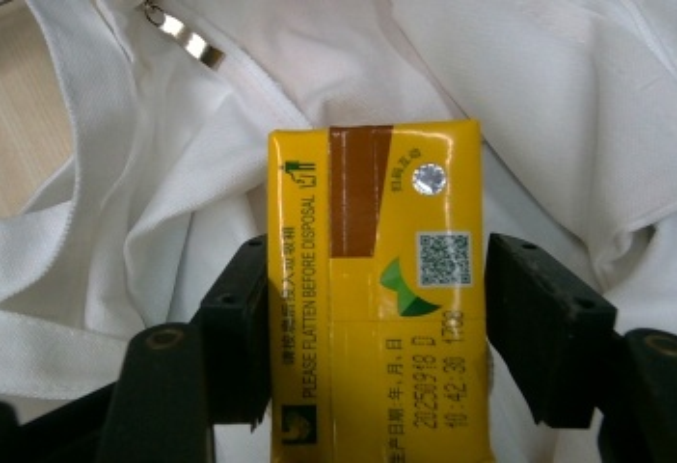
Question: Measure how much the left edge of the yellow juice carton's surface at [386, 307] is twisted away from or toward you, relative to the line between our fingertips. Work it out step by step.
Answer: Normal (right, down, forward): [-0.09, -0.06, -0.99]
Line between the fingertips: [1.00, 0.01, -0.01]
Result: Away by 5°

